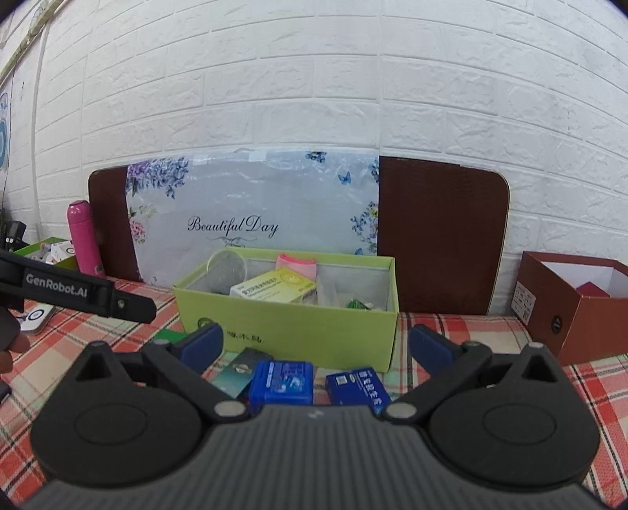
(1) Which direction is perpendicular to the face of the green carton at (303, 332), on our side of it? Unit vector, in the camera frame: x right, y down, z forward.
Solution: (-0.21, 0.38, -0.90)
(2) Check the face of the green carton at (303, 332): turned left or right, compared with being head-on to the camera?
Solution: left
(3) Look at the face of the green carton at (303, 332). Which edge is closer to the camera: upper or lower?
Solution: upper
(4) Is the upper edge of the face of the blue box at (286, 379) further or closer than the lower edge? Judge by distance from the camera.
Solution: further
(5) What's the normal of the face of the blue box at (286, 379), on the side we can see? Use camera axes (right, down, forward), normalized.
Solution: (0.02, -0.92, -0.38)
